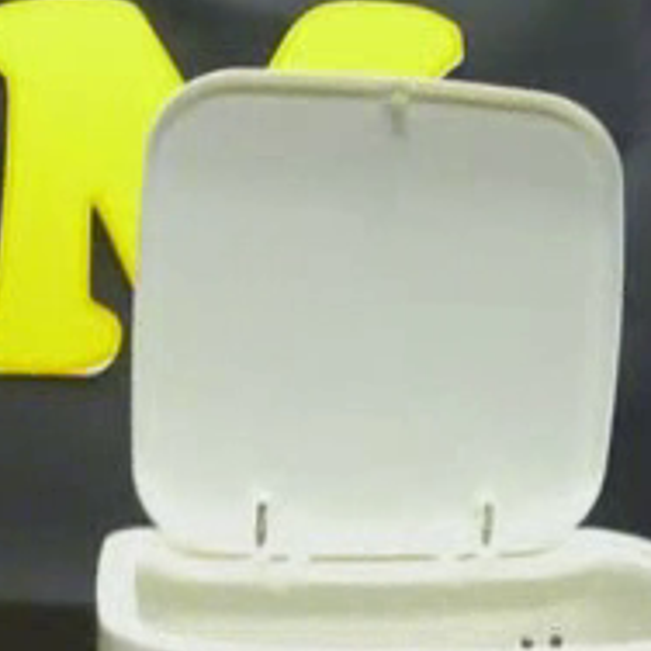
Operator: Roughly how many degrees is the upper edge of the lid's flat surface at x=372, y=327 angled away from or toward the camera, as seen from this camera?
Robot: 1 deg toward the camera
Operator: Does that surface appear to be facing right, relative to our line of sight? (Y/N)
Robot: Y
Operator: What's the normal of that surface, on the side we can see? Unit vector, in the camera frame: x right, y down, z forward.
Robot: (0.13, 0.02, -0.99)
